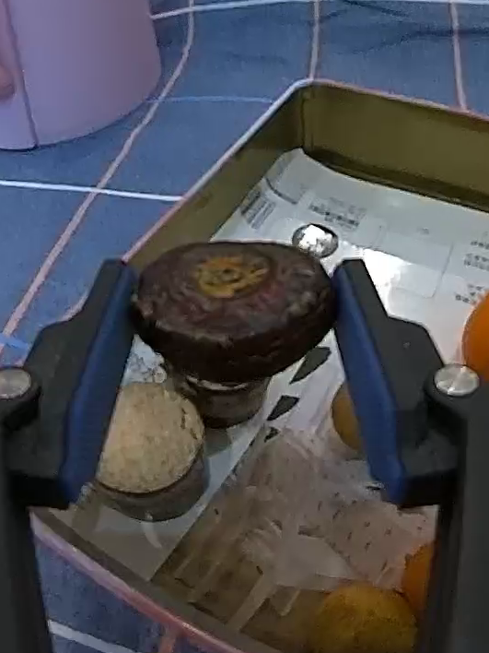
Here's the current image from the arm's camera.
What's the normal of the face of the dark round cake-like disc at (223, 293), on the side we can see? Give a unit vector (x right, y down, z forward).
(-0.06, -0.65, -0.76)
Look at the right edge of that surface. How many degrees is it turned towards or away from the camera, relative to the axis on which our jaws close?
towards by 5°
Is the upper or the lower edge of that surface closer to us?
lower
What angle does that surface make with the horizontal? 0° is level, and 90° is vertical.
4°
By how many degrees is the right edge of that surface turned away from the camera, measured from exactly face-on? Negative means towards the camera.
-7
